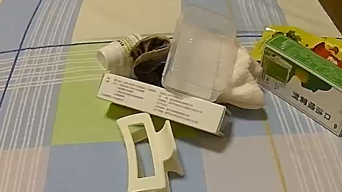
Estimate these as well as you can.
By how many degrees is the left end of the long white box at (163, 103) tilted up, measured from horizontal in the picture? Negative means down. 18
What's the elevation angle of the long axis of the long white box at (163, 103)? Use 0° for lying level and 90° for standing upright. 1°
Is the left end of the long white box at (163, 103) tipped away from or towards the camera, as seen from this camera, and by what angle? Away by 20°
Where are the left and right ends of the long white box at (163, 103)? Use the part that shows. (100, 83) and (226, 124)
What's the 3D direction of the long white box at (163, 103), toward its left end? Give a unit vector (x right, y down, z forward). x=-0.90, y=-0.30, z=0.32
